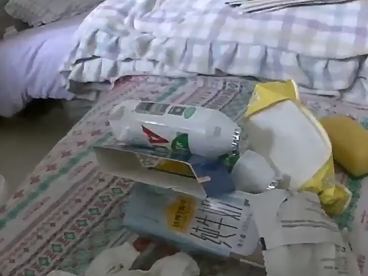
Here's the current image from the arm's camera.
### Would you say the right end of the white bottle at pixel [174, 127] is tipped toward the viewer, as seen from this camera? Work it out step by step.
Ends: right [239, 138]; left [108, 119]
Axis, left to right (right, down, forward): [0.89, 0.15, -0.43]
Result: Yes

